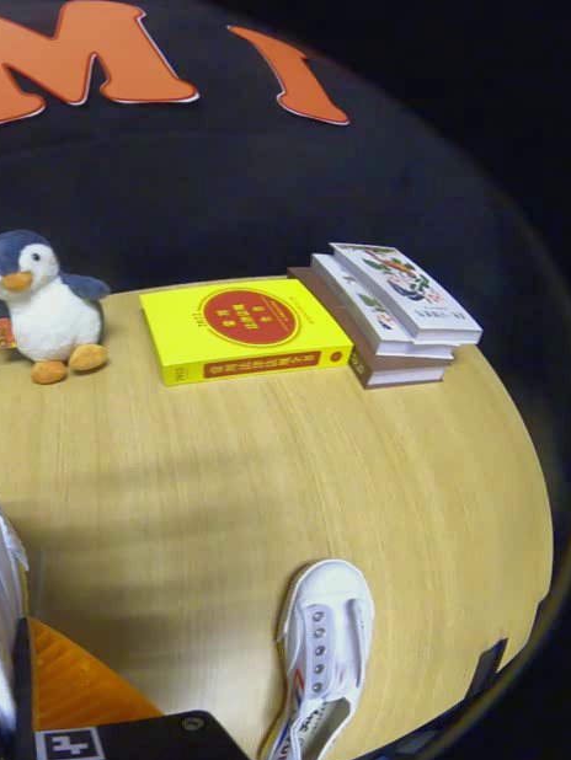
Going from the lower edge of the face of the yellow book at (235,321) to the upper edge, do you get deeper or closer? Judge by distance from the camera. Deeper
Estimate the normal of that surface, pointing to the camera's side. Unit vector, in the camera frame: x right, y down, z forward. (0.17, -0.69, -0.70)
